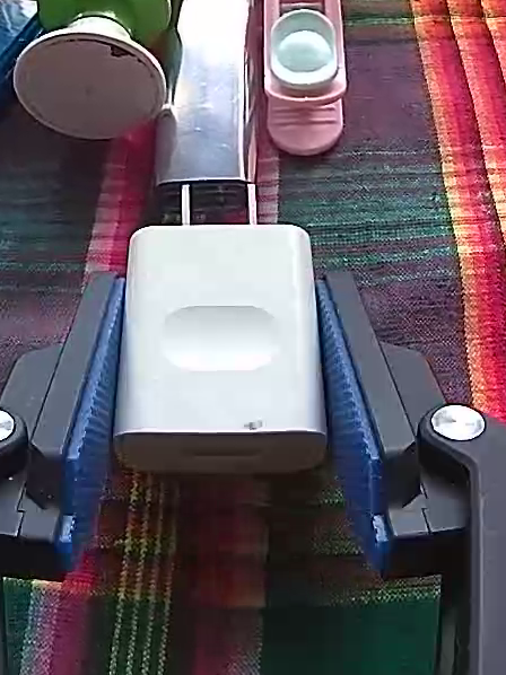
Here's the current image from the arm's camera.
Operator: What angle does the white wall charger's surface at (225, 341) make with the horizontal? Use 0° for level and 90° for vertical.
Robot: 4°
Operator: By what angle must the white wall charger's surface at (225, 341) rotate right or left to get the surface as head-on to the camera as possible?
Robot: turn it right by 2°
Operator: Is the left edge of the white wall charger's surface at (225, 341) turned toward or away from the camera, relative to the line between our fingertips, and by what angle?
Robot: away from the camera by 3°
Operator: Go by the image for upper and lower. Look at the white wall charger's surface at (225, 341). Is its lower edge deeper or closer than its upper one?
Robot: closer
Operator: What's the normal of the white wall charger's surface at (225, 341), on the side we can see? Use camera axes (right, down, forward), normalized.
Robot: (0.00, -0.43, -0.90)
